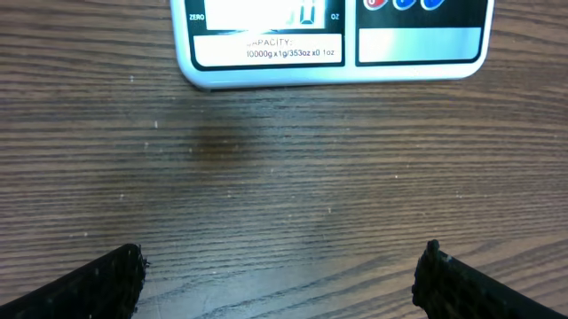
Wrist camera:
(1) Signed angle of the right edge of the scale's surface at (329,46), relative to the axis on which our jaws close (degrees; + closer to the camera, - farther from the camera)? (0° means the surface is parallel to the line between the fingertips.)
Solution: -11
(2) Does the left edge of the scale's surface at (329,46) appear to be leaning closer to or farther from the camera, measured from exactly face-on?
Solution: Closer
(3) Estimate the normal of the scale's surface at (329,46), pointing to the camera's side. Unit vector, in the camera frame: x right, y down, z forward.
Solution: x=0.19, y=0.24, z=-0.95
